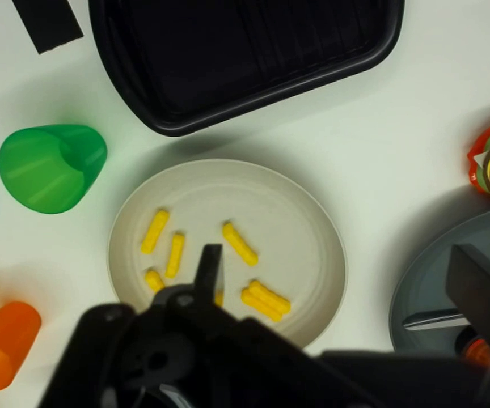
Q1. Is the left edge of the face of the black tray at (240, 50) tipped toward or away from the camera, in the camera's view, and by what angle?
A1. 7 degrees away from the camera

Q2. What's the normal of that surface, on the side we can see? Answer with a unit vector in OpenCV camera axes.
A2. (-0.11, 0.38, -0.92)

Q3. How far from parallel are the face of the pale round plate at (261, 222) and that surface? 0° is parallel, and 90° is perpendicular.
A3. 1 degree

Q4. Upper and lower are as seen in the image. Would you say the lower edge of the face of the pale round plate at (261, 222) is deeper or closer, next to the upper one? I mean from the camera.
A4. deeper

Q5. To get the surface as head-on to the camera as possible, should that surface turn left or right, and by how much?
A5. turn it 4 degrees right

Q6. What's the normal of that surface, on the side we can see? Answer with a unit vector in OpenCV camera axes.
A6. (-0.10, 0.40, -0.91)

